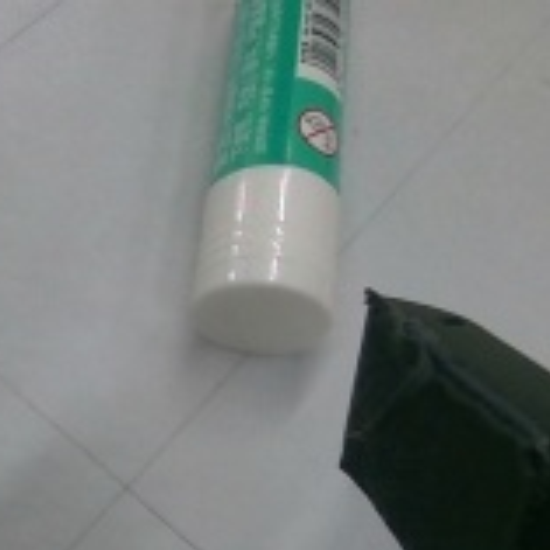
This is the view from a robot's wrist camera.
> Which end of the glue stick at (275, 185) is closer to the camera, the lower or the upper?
The lower end.
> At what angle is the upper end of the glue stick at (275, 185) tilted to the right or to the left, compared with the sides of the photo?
5° to the right.
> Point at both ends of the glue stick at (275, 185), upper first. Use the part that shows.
(291, 0) and (261, 350)
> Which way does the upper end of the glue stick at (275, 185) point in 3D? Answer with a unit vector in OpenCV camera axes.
[0.05, -0.87, 0.49]
